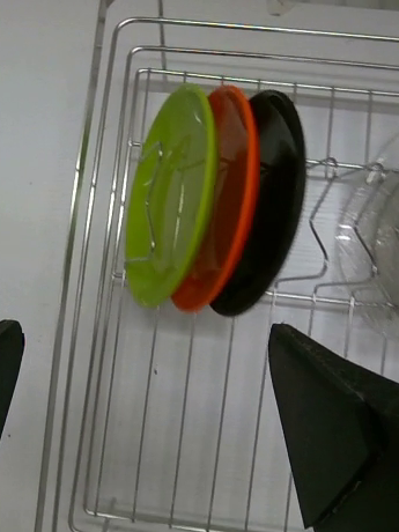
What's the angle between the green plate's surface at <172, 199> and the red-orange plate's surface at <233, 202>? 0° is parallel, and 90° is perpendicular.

2 degrees.

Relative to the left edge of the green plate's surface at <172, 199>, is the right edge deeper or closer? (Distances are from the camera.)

Closer.

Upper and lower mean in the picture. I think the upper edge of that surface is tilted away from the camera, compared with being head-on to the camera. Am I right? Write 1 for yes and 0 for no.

1

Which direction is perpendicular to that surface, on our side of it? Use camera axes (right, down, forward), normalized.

x=-0.88, y=-0.16, z=-0.46

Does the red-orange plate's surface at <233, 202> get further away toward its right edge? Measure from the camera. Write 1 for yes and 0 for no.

0

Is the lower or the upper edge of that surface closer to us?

The lower edge.

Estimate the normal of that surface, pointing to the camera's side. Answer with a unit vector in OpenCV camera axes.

x=-0.89, y=-0.13, z=-0.44

